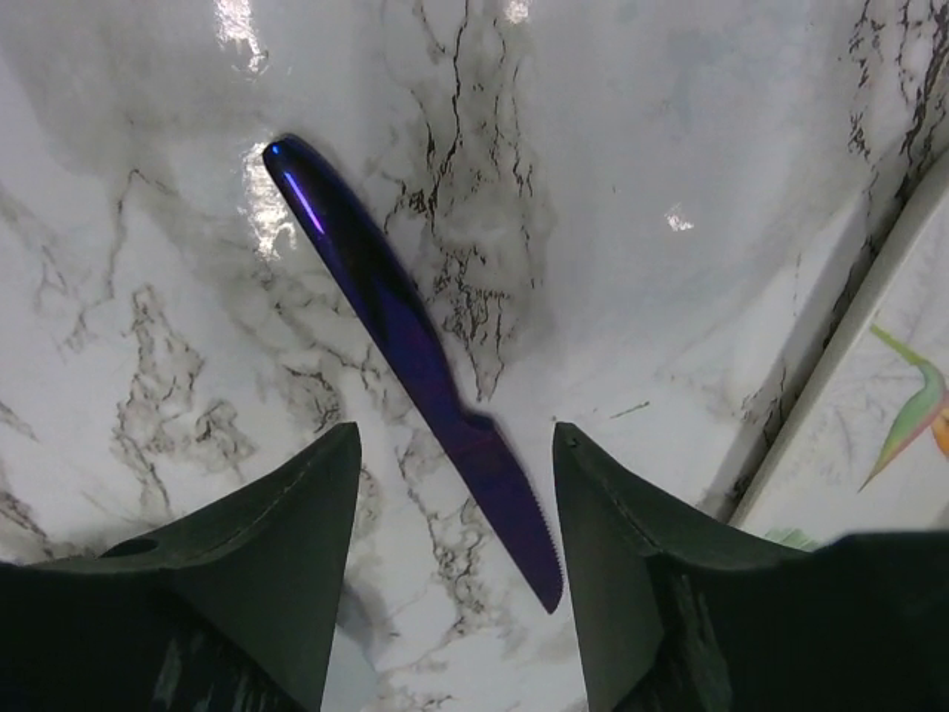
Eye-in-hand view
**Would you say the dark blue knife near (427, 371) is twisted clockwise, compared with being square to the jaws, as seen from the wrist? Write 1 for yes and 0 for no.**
0

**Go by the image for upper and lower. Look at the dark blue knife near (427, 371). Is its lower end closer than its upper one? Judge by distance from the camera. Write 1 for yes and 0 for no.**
0

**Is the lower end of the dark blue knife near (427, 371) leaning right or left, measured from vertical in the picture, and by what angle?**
Right by 31 degrees

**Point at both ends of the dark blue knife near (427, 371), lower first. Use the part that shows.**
(566, 603) and (285, 134)

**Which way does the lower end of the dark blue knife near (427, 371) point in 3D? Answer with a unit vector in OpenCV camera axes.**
[0.38, 0.72, 0.58]

